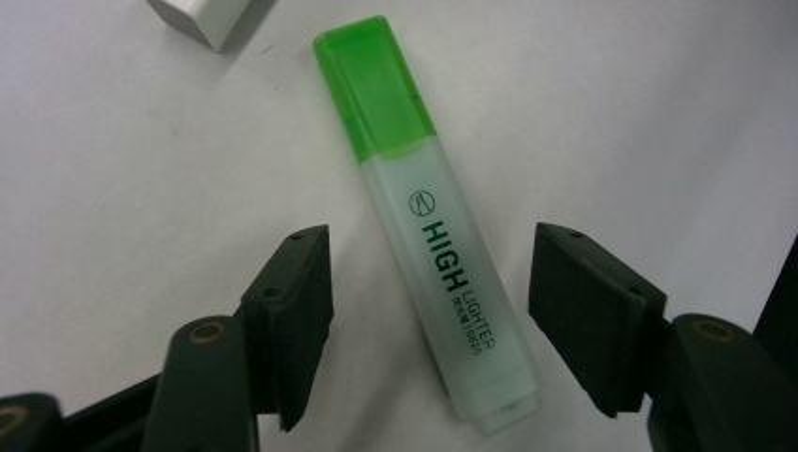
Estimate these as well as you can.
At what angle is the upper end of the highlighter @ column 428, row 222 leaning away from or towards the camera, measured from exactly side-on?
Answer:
5° away from the camera.
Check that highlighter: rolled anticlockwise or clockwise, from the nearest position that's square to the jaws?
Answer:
Anticlockwise.
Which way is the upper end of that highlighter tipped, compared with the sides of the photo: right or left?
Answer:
Left.
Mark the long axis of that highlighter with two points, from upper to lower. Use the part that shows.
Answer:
column 347, row 22 and column 510, row 426
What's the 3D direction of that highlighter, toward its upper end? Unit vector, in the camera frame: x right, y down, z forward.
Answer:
[-0.37, -0.93, 0.09]
